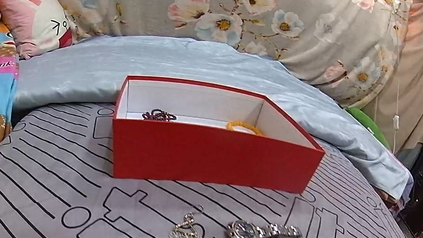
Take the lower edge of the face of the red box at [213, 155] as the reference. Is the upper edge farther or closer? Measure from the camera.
Closer
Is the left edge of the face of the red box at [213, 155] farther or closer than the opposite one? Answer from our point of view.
Closer
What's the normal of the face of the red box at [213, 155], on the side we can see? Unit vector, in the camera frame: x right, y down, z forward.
(0.21, 0.43, -0.88)
